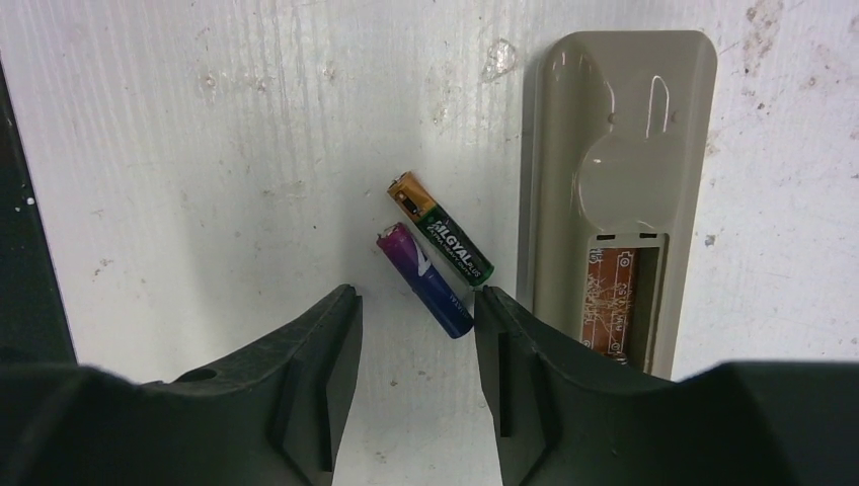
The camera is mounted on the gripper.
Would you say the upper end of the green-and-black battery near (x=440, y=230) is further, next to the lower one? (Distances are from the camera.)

No

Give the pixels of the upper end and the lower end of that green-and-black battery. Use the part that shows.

(x=395, y=180) and (x=485, y=280)

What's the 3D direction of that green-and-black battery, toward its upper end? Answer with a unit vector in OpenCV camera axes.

[-0.65, -0.72, -0.23]

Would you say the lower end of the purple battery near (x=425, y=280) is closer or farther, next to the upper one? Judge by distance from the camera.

Farther

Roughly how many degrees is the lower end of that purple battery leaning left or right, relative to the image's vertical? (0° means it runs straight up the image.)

Right by 38°

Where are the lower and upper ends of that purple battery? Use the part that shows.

(x=466, y=333) and (x=386, y=229)

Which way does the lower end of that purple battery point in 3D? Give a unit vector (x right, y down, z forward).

[0.57, 0.77, 0.28]

